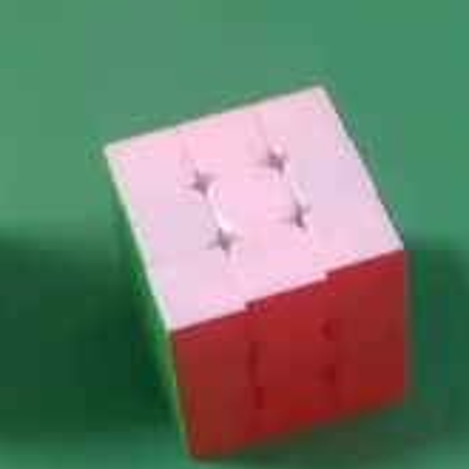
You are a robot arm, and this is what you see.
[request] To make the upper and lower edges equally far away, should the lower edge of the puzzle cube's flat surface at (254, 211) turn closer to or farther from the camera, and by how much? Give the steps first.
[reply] Normal (right, down, forward): [-0.07, -0.61, -0.79]
Result: Turn it 38° farther from the camera.
